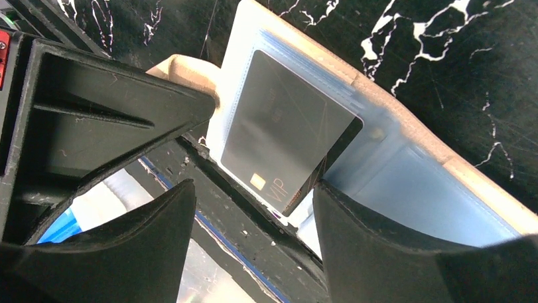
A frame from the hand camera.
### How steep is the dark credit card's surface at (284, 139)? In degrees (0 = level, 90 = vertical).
6°

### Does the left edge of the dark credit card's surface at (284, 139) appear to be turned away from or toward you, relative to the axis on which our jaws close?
Away

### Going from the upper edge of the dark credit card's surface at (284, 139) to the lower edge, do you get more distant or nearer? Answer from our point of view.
More distant

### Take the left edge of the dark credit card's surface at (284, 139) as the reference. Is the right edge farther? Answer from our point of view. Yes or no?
No

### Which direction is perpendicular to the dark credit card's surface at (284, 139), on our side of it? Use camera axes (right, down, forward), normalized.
(-0.52, 0.48, -0.71)

